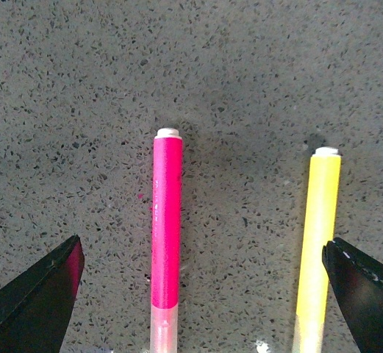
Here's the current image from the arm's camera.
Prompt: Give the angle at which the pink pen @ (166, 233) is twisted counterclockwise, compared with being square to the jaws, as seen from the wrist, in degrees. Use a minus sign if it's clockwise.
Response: 0

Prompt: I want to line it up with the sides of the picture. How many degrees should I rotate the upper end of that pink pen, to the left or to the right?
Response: turn it 1 degree left

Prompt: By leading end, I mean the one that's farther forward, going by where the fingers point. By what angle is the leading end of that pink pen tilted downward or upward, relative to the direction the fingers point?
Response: 60 degrees up

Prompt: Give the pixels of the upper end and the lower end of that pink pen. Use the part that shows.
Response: (168, 128) and (164, 352)

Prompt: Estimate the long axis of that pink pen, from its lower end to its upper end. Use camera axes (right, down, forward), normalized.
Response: [0.02, -1.00, 0.01]

